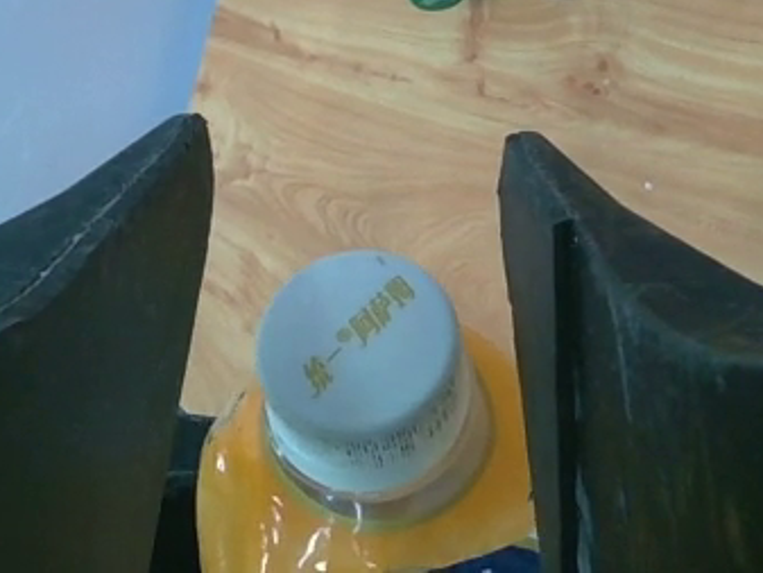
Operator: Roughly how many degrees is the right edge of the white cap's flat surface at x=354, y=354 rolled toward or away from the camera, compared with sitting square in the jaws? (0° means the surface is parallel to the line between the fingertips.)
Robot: Toward by 5°.
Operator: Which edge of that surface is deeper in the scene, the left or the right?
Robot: Left.
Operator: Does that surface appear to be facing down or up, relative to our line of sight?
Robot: Up.
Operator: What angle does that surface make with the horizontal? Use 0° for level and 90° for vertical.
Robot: 49°.
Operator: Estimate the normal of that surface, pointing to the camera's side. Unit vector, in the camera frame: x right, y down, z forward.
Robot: [-0.11, -0.45, -0.88]
